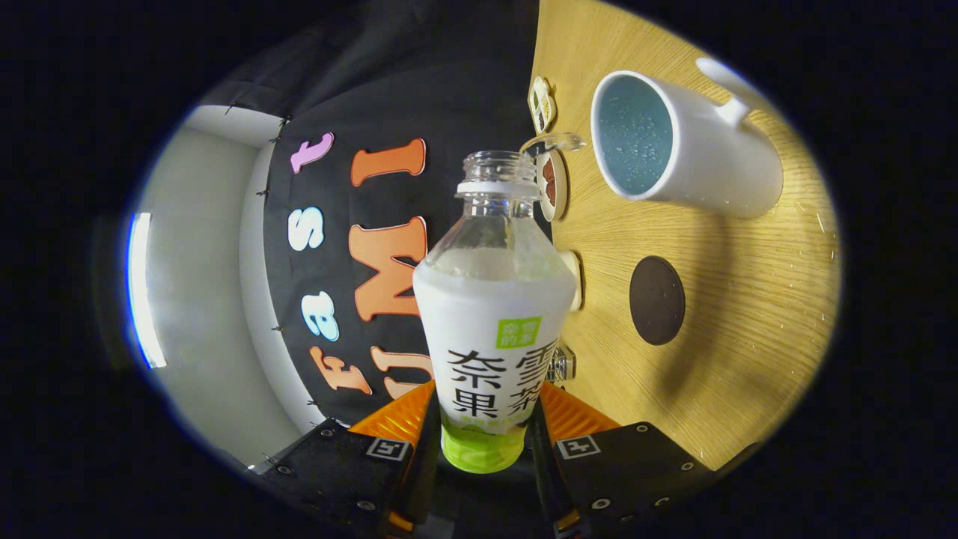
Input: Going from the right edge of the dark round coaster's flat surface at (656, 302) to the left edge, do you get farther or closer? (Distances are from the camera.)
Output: Farther
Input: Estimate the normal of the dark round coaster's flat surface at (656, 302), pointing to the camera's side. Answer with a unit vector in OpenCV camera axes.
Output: x=-1.00, y=0.06, z=0.03
